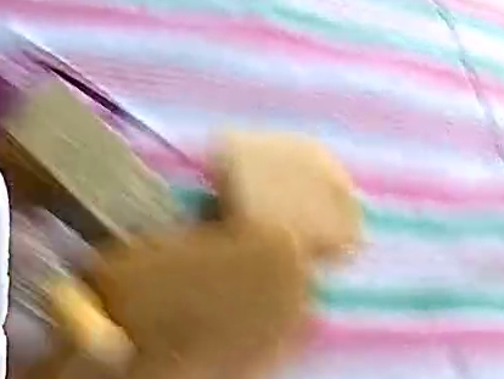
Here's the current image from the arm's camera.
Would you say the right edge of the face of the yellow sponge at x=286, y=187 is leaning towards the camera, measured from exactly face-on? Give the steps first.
Normal (right, down, forward): x=0.45, y=-0.57, z=-0.69
Result: No

